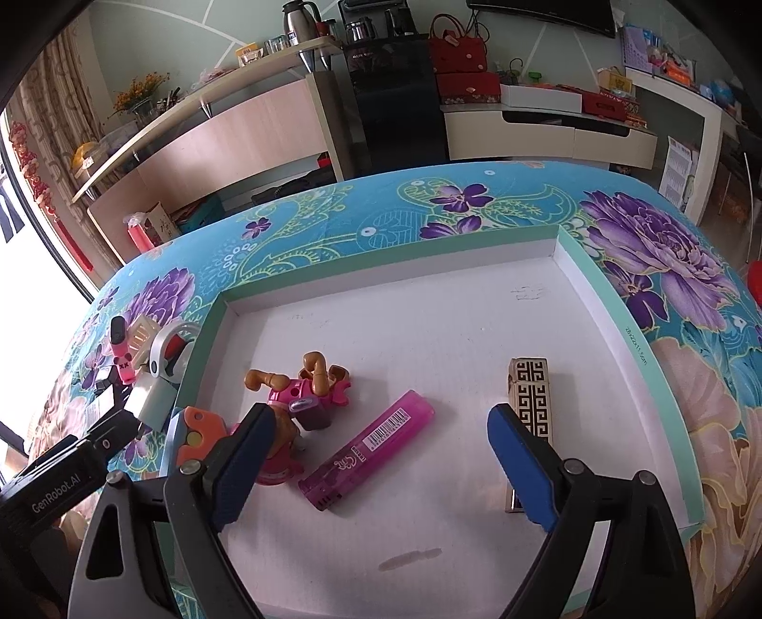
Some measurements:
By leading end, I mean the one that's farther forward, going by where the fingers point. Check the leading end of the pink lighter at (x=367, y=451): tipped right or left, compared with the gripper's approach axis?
right
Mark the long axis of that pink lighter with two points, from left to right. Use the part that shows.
(x=308, y=499) and (x=424, y=398)
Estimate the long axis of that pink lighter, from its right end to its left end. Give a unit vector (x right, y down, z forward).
(-0.73, 0.60, -0.32)
